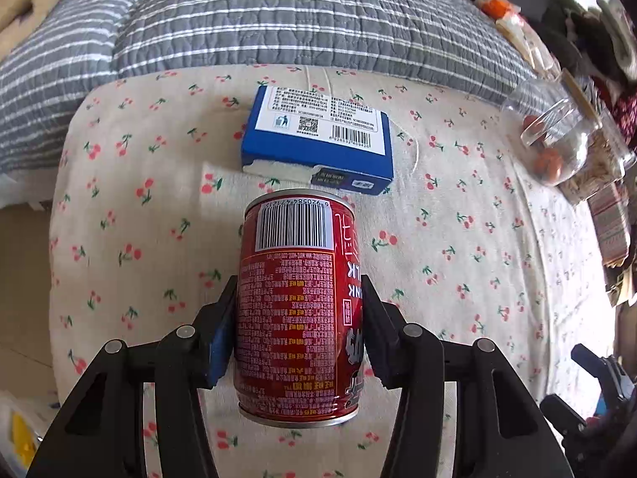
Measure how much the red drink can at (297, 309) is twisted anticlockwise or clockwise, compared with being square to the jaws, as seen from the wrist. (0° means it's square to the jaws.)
2° clockwise.

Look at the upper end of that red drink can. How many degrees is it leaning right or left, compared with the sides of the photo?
2° right.

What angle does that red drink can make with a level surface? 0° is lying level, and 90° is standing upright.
5°.

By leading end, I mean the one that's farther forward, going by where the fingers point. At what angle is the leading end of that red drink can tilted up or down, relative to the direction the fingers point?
49° up.

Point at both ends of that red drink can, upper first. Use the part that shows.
(301, 189) and (294, 427)

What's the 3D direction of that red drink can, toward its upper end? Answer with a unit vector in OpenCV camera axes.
x=0.00, y=-0.94, z=0.34

